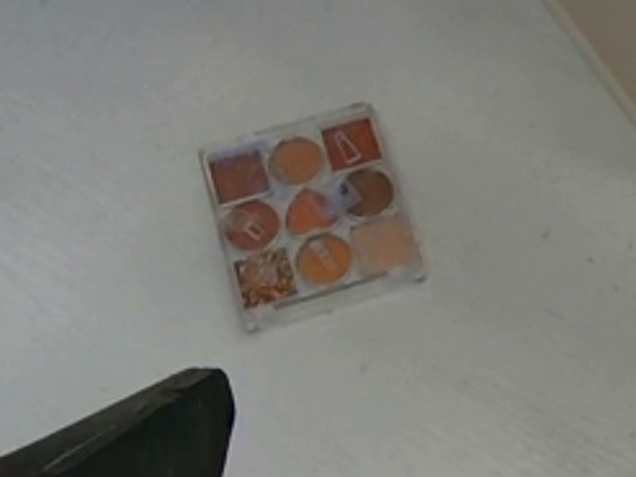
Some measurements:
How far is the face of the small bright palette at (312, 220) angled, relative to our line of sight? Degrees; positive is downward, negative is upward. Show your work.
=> Normal (right, down, forward): x=-0.20, y=-0.38, z=-0.90
Result: -24
